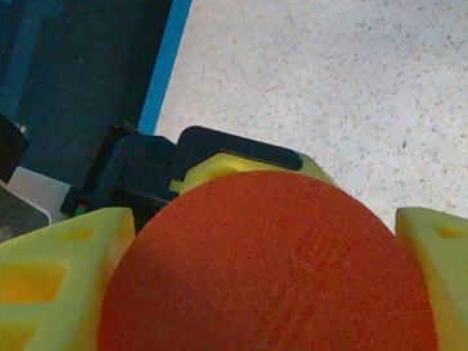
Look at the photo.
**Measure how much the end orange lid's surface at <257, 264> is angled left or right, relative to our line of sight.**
0 deg

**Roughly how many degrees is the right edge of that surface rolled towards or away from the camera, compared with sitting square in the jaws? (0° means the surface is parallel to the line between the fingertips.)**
away by 1 deg

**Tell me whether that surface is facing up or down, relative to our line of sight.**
up

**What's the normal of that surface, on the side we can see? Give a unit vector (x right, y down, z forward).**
[-0.04, -0.44, -0.90]

